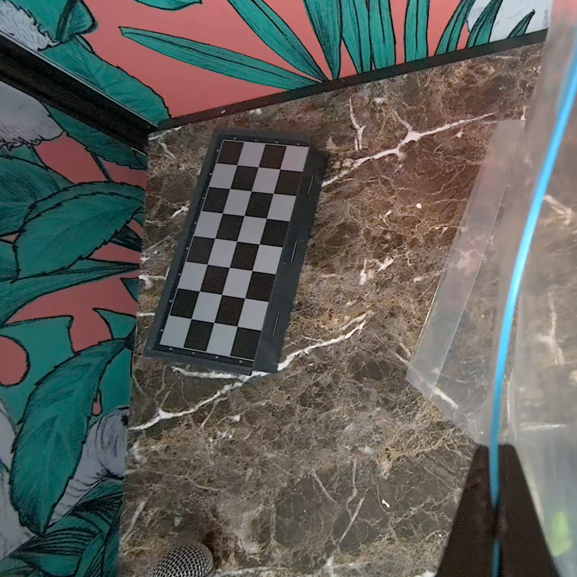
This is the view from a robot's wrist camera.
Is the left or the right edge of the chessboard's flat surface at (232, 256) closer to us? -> the right edge
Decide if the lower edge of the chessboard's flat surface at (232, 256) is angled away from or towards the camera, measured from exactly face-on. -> towards the camera
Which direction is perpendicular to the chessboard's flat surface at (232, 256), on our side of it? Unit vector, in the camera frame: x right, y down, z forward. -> [-0.58, -0.17, -0.80]
